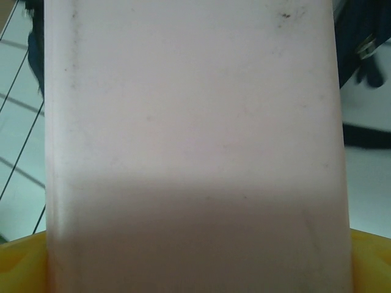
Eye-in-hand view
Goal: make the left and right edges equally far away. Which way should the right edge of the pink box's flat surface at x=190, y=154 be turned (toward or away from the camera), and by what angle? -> turn it 1° away from the camera
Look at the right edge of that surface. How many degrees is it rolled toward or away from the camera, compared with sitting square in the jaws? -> 1° away
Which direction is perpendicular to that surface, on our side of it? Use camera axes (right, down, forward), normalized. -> (0.00, -0.10, -1.00)
